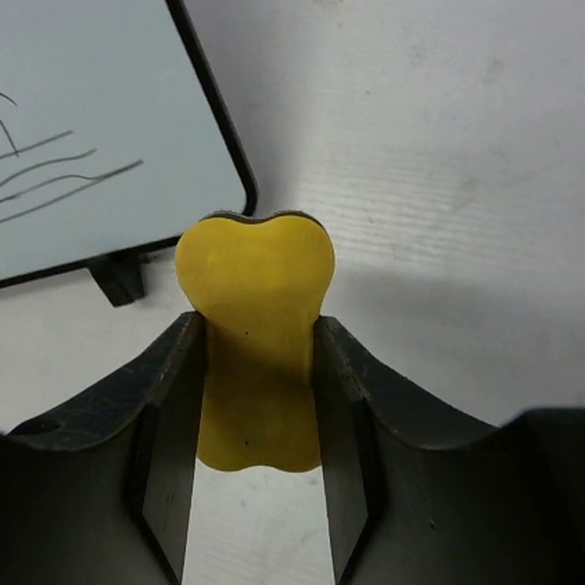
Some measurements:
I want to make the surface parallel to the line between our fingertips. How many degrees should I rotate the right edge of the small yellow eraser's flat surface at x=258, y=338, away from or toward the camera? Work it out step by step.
Normal (right, down, forward): [0.02, 0.26, -0.97]
Line between the fingertips: [1.00, 0.00, 0.06]
Result: turn it 2° away from the camera
